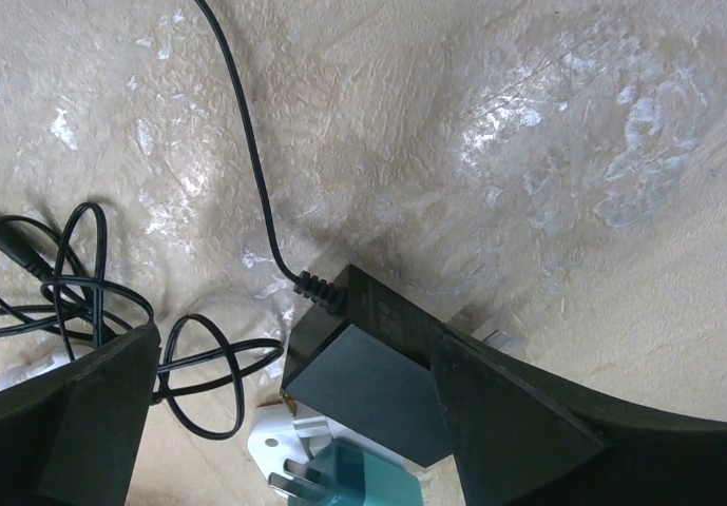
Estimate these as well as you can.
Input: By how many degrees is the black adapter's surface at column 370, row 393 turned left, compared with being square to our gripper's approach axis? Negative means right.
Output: 7
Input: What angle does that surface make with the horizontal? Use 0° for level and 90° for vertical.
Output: 3 degrees
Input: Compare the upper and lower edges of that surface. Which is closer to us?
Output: Upper
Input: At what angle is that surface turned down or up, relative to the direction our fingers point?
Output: 14 degrees up
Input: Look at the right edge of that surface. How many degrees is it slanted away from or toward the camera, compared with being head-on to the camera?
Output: 1 degree toward
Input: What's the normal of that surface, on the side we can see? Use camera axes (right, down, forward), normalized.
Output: (-0.01, 0.53, -0.85)
